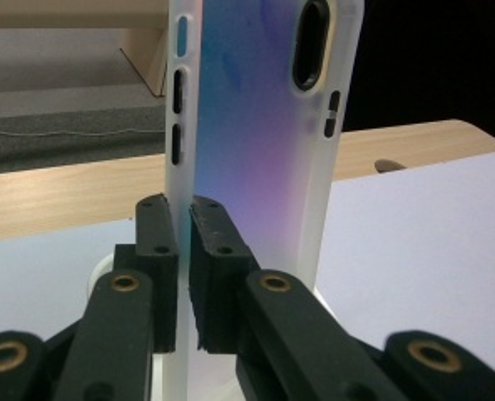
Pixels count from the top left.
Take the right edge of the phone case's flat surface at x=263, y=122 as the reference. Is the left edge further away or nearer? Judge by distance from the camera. nearer
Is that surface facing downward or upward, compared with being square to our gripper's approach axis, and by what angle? 0°
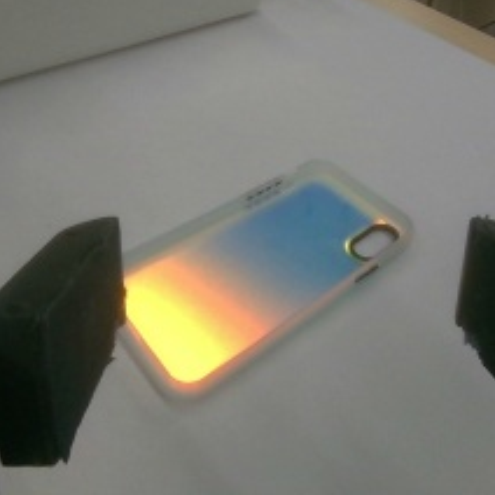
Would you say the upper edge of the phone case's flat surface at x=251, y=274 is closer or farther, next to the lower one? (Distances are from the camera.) farther
